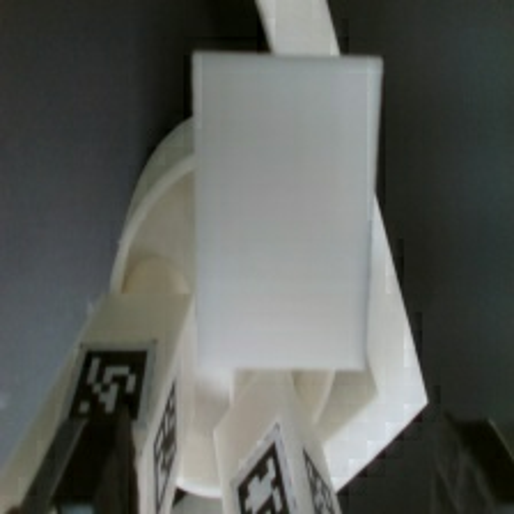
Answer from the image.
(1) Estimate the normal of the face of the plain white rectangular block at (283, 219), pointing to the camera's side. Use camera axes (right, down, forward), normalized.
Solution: x=0.00, y=0.26, z=-0.96
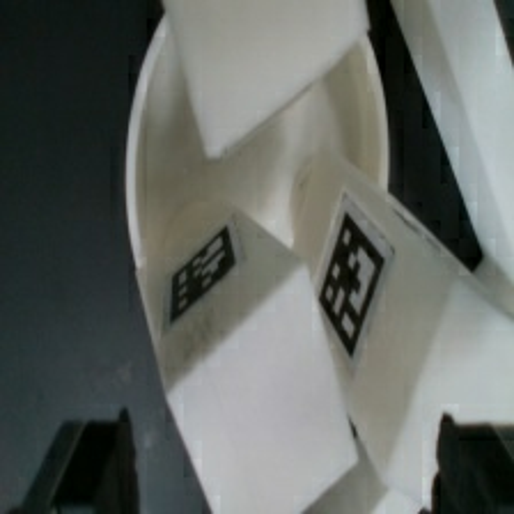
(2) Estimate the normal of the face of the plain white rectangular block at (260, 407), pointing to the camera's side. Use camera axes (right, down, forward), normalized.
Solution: x=0.12, y=0.36, z=-0.92
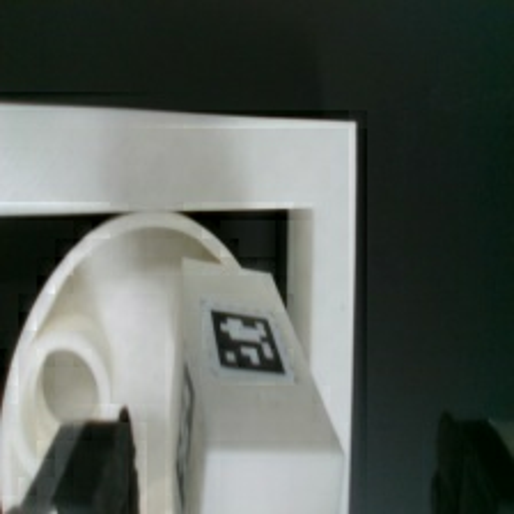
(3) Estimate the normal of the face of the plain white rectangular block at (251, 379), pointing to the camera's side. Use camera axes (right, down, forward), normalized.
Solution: x=0.17, y=-0.93, z=-0.32
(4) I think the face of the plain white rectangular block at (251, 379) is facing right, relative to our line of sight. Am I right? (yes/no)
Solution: yes
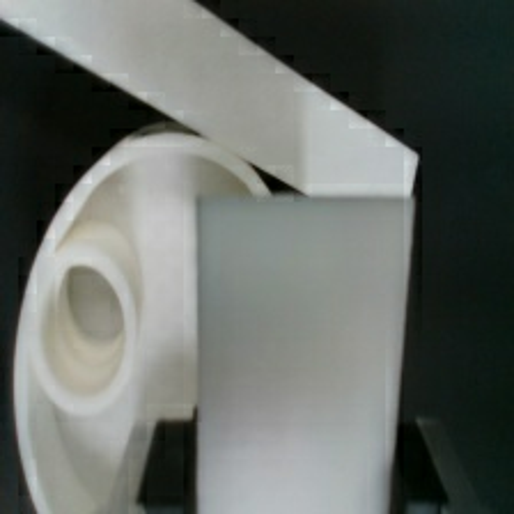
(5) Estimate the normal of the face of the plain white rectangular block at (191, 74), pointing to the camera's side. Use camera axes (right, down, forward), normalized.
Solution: x=0.21, y=0.26, z=-0.94
